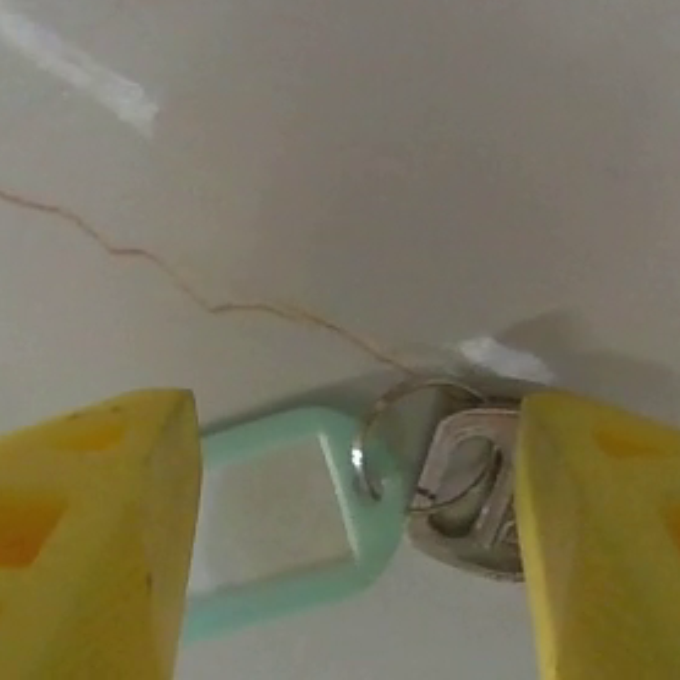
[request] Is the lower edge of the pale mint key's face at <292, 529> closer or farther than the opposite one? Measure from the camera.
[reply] Farther.
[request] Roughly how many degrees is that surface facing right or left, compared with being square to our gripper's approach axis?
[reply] Left by 4 deg.
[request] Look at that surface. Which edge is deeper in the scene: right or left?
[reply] The left edge.
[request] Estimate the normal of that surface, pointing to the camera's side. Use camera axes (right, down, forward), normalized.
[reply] (-0.08, 0.48, -0.87)
